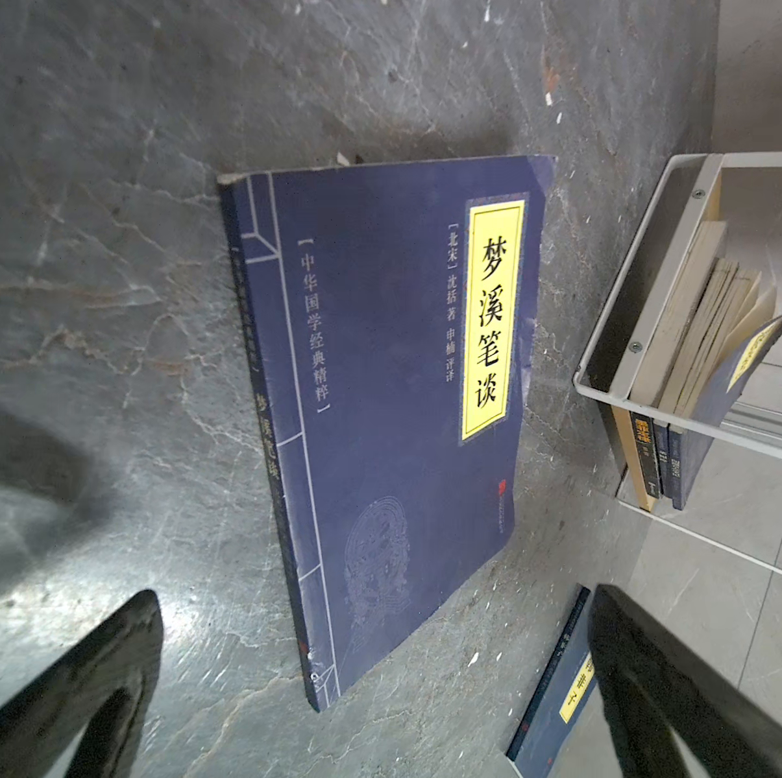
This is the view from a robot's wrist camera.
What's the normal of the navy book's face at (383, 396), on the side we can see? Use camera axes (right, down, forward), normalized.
(0.68, 0.30, -0.68)
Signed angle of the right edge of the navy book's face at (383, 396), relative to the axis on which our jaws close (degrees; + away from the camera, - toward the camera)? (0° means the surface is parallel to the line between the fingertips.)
40
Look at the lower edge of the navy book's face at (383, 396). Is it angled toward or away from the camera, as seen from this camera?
Away.
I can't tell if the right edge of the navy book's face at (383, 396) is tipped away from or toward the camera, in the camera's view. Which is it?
Away.
